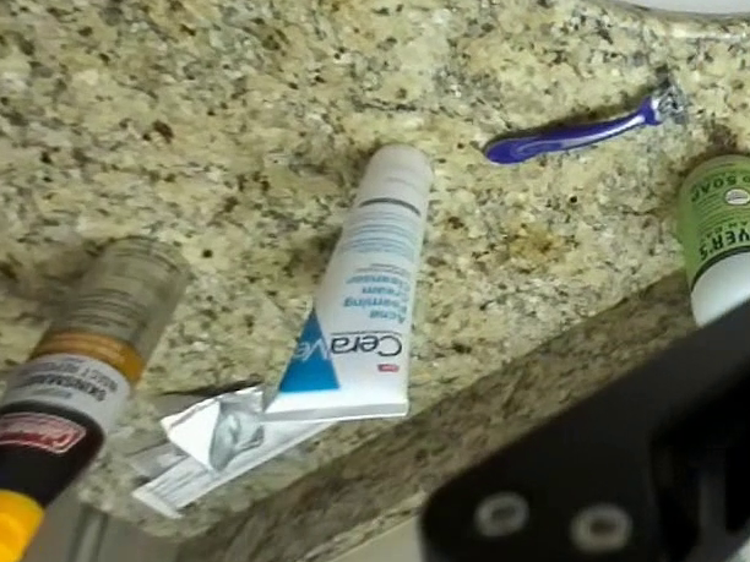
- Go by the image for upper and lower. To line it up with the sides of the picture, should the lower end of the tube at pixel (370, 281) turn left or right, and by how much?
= Turn it 15 deg right.
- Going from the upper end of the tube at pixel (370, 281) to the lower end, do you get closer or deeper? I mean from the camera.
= Closer.
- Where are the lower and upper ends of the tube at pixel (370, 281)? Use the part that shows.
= (331, 427) and (407, 146)
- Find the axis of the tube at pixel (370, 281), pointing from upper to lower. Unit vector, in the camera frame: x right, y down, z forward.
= [-0.15, 0.70, -0.70]
